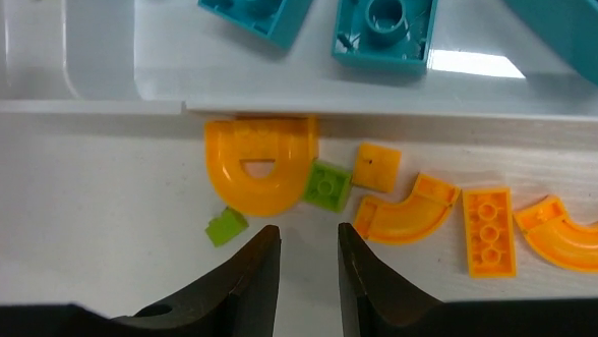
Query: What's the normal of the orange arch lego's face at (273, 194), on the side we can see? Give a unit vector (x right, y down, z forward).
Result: x=-0.32, y=0.08, z=-0.95
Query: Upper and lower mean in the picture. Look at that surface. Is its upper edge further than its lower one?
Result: no
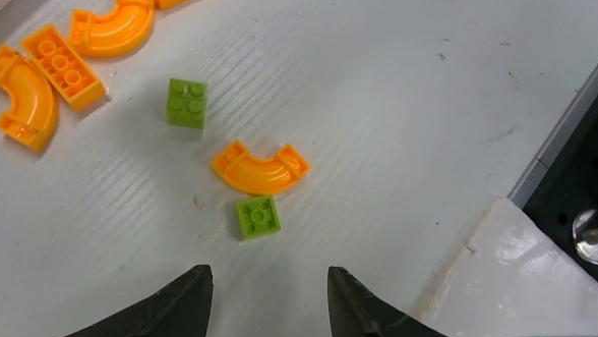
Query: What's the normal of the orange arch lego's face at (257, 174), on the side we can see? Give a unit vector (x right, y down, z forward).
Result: x=0.21, y=-0.20, z=-0.96
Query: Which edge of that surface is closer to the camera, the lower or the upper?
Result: the lower edge
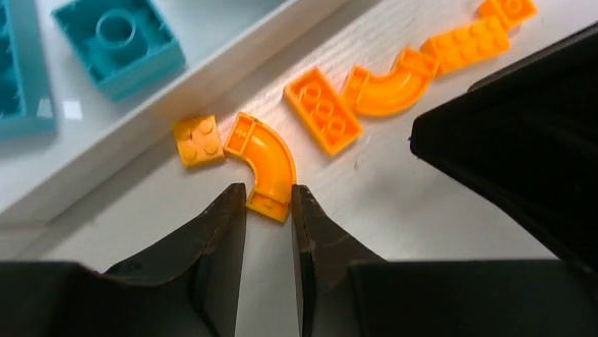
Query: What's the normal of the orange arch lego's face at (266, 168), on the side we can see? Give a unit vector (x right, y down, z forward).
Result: x=0.08, y=-0.13, z=-0.99
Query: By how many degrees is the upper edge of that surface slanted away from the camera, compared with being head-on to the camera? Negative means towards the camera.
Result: 8
